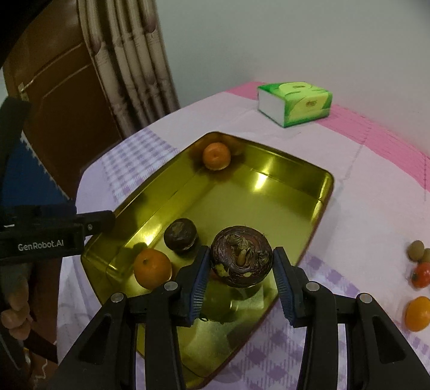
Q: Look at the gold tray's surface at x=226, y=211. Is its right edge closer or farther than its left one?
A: Closer
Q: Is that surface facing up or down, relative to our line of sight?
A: Up
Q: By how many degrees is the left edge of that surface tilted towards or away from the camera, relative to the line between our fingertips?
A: Away from the camera by 4°
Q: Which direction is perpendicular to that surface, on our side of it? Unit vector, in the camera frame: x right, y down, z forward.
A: [-0.18, -0.63, -0.75]
